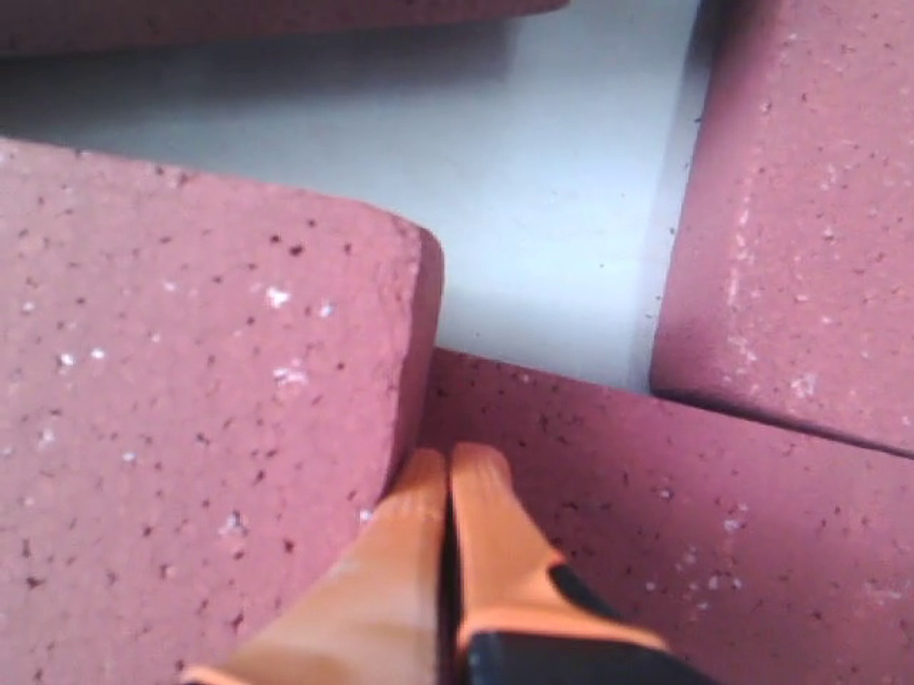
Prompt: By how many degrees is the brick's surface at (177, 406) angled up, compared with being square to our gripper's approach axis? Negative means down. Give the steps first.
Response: Normal (right, down, forward): x=-0.01, y=-0.02, z=-1.00
Fingers: x=-0.01, y=-0.39, z=0.92
Result: 24

